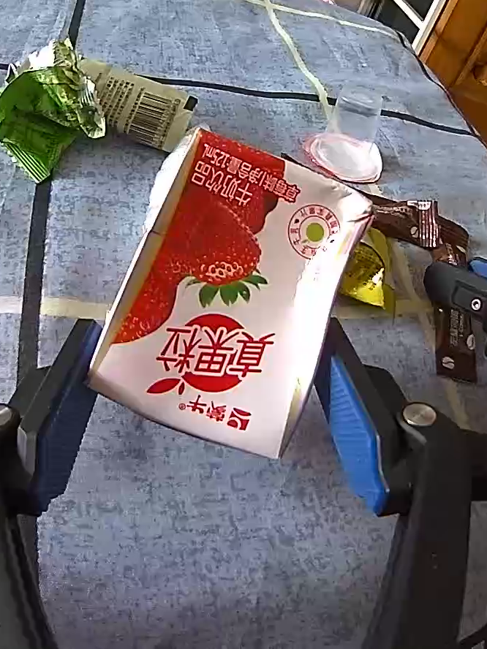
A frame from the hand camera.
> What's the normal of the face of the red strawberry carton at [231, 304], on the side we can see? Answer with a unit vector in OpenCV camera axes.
x=0.09, y=-0.09, z=-0.99
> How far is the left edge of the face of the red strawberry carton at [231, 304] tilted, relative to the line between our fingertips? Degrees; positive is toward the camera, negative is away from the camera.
0
